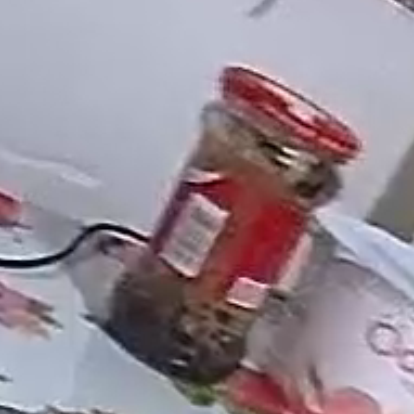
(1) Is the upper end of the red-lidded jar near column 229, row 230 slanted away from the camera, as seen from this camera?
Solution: No
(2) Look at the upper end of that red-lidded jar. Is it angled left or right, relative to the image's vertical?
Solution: Right
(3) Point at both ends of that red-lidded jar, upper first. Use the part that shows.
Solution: column 298, row 92 and column 157, row 368
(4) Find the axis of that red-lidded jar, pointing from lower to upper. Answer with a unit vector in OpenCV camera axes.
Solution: [0.45, -0.86, -0.22]
